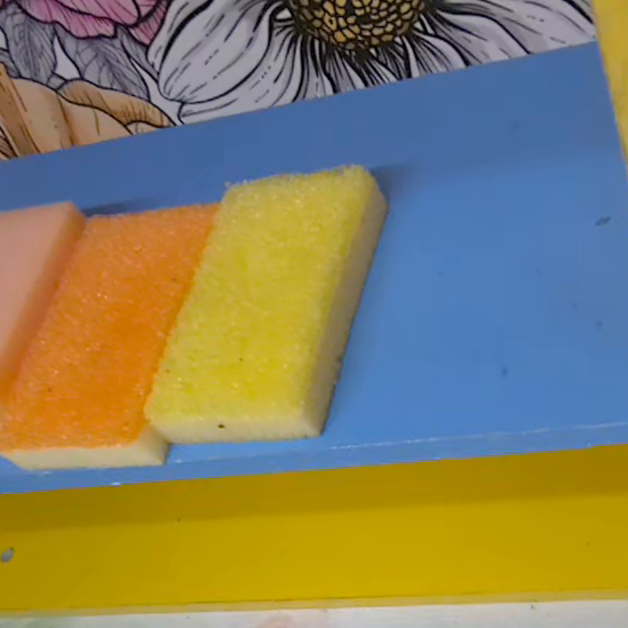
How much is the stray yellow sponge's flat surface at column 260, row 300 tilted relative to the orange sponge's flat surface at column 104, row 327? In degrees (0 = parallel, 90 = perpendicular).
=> 0 degrees
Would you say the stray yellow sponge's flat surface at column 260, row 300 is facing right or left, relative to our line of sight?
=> Left
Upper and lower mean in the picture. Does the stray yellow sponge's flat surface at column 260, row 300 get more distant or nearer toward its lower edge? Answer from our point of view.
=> Nearer
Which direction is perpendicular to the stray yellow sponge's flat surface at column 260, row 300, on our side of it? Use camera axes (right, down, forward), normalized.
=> [-0.48, -0.63, -0.61]
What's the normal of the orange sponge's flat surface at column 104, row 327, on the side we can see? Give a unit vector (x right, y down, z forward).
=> [-0.48, -0.63, -0.61]
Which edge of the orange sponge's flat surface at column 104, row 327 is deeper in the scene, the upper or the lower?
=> The upper edge
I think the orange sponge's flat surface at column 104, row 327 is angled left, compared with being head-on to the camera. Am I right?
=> Yes
